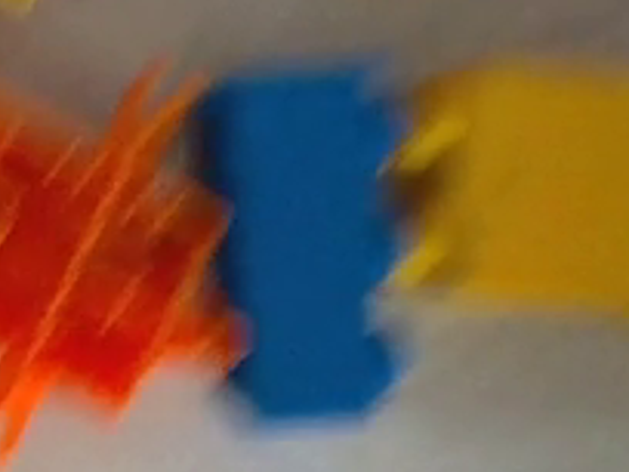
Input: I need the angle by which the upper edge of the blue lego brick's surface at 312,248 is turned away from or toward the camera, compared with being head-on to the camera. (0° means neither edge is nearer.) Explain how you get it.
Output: Normal (right, down, forward): [0.20, 0.04, -0.98]
Result: 3° toward the camera
